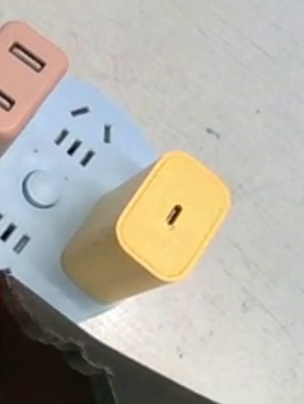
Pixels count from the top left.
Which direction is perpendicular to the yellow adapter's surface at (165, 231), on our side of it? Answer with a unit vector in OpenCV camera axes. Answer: x=0.49, y=-0.30, z=-0.82
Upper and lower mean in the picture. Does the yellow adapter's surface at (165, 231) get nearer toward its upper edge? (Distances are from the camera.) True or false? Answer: false
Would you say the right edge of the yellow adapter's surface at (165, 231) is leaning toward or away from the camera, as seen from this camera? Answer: away from the camera
